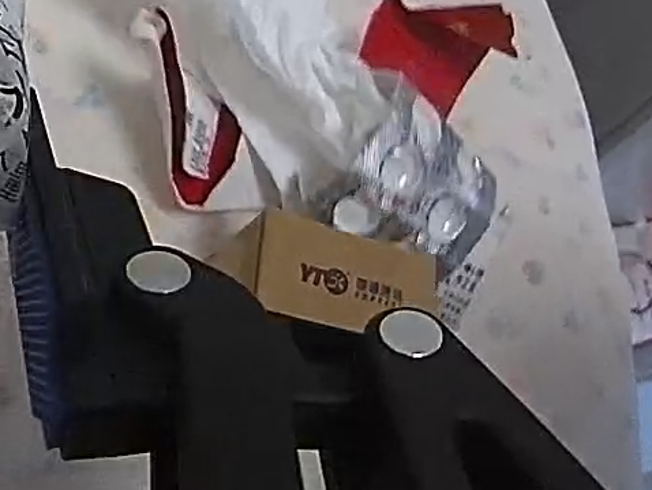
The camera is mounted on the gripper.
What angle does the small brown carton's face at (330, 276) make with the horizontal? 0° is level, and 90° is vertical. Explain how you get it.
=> Normal (right, down, forward): x=0.54, y=-0.40, z=-0.74
Up: x=0.55, y=-0.38, z=-0.75
Result: 1°
